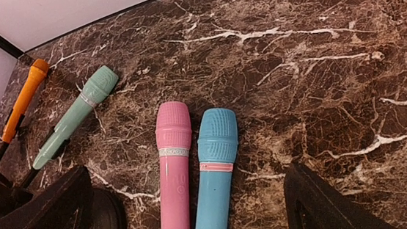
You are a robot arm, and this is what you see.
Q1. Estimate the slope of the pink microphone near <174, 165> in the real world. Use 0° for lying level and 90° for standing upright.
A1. 5 deg

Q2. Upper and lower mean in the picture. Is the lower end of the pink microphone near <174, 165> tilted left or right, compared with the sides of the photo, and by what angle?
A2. 1 deg right

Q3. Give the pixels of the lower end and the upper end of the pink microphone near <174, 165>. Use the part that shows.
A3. <176, 228> and <173, 101>

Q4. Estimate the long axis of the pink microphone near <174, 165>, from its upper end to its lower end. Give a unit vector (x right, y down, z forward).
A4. (0.06, 0.96, -0.29)

